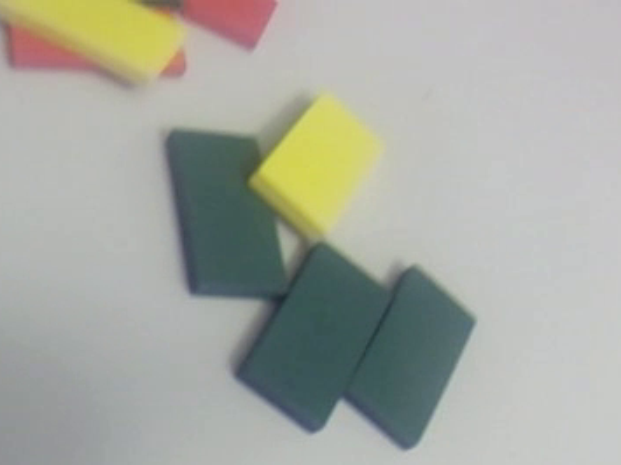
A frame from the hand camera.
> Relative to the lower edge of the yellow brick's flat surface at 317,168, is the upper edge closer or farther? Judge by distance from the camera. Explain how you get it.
Normal (right, down, forward): (0.53, -0.46, -0.72)
Result: Farther.
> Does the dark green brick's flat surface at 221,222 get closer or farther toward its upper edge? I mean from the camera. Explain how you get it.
Normal (right, down, forward): (0.41, -0.46, -0.79)
Result: Farther.
